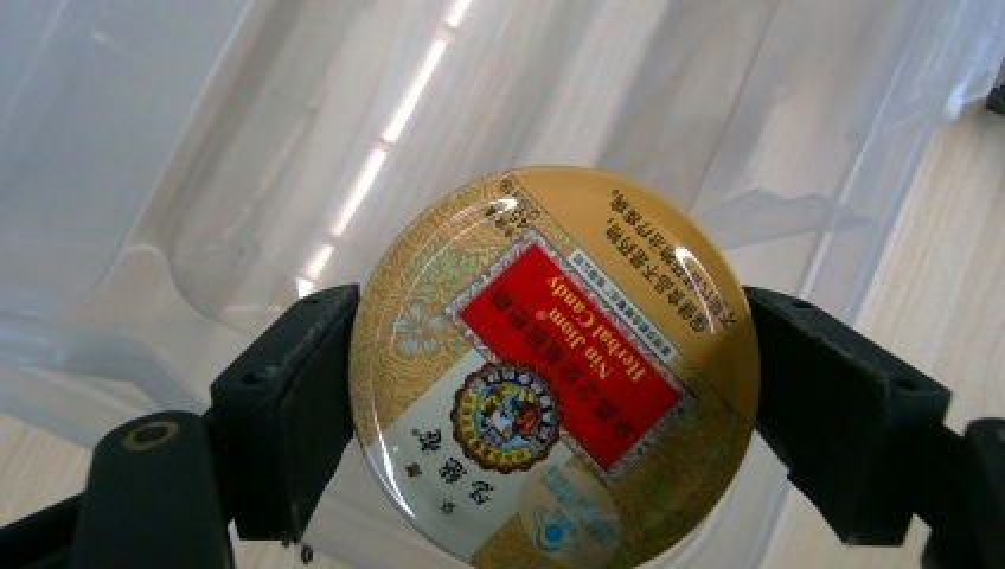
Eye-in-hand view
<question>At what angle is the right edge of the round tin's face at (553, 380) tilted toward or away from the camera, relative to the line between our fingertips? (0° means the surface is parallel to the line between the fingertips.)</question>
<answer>1° away</answer>
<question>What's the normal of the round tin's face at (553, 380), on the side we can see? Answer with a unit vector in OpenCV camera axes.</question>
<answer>[0.02, -0.03, -1.00]</answer>
